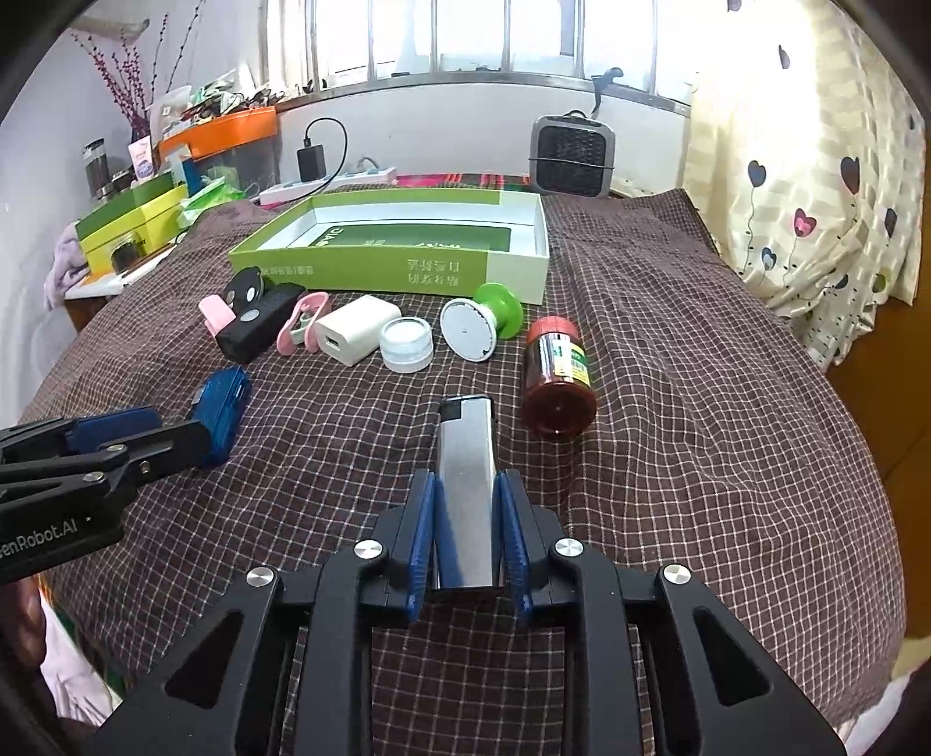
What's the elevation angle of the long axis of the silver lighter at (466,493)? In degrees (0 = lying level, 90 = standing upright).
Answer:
1°
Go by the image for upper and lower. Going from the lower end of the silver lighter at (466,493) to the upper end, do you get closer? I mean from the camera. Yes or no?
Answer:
No
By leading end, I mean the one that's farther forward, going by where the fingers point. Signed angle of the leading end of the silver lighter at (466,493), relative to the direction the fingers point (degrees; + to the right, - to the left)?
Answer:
0
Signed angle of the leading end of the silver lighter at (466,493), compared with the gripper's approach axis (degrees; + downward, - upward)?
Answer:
-28
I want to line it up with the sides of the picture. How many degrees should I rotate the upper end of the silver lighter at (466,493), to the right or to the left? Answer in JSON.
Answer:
{"turn": "none", "degrees": 0}
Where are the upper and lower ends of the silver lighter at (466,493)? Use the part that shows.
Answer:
(465,396) and (466,589)
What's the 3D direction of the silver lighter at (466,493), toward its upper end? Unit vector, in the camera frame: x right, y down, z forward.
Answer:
(-0.01, -0.66, 0.75)
